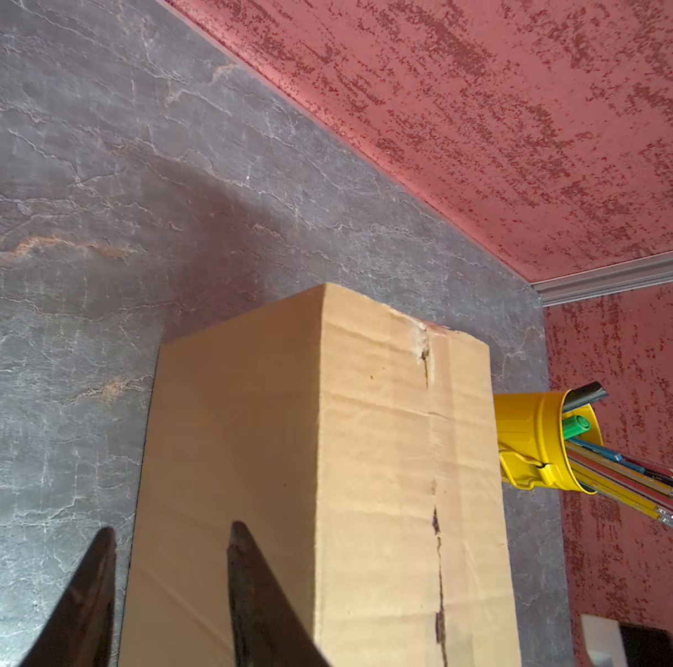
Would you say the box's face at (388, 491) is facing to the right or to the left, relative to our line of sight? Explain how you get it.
Normal (right, down, forward): [0.76, -0.18, -0.62]
Result: right

